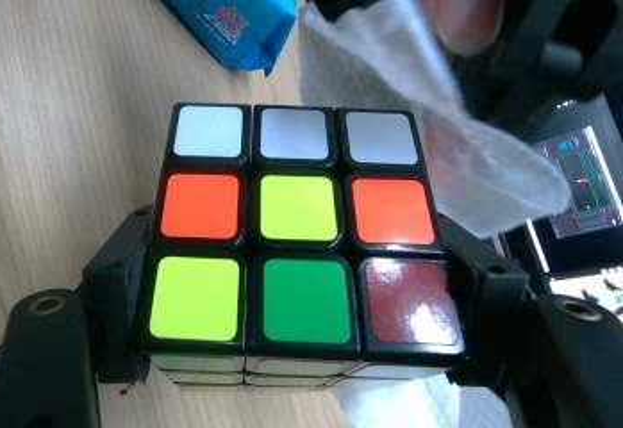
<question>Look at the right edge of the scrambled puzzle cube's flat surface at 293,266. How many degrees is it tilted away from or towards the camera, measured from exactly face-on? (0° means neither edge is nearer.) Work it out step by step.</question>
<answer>Normal (right, down, forward): [0.13, -0.50, -0.86]
Result: 6 deg away</answer>
